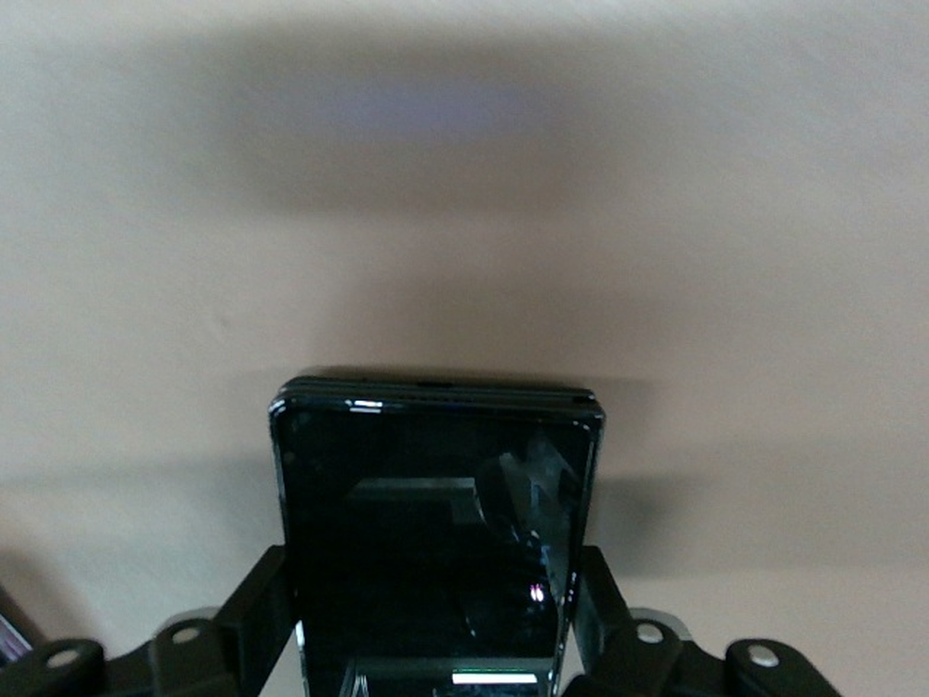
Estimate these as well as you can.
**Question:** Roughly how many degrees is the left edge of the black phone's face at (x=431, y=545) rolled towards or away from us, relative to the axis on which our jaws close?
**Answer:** 1° away from us.

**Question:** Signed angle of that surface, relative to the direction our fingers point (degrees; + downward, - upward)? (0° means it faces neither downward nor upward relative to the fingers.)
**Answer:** 17

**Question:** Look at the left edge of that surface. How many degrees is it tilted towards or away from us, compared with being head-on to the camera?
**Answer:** 5° away from us.

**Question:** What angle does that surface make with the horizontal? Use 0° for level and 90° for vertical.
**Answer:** 7°.

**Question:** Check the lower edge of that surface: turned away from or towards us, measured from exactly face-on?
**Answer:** Away from us.

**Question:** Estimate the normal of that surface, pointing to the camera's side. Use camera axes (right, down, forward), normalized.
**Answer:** [-0.02, 0.37, -0.93]

